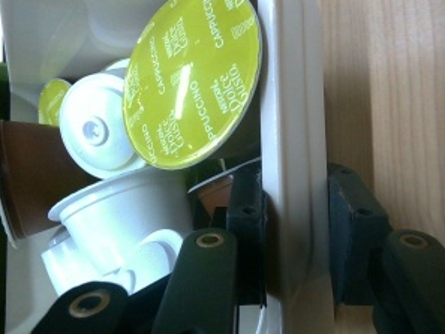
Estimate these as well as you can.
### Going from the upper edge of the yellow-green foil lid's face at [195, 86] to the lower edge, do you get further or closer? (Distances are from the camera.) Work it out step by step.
Normal (right, down, forward): [-0.58, -0.12, -0.81]
Result: closer

